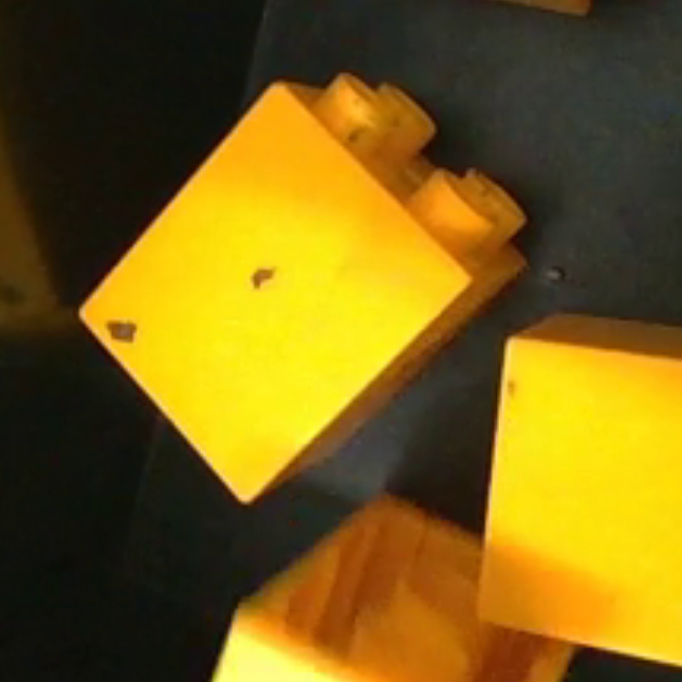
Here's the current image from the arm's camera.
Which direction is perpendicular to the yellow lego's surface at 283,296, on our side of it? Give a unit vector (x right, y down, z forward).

x=-0.29, y=0.08, z=-0.95

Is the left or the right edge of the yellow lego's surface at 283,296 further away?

The left edge

